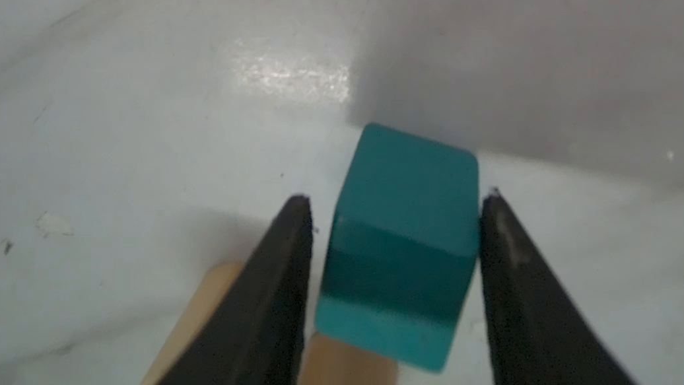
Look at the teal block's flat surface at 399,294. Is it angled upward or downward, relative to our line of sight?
Down

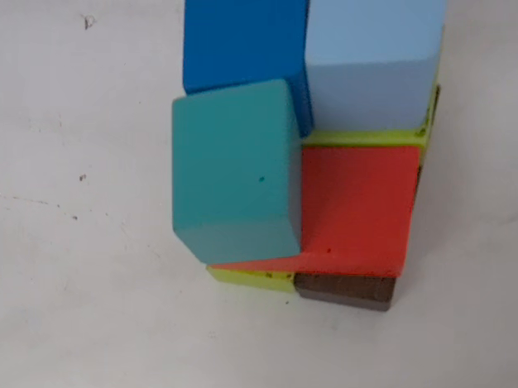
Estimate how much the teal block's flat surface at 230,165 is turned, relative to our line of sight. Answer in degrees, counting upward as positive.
23

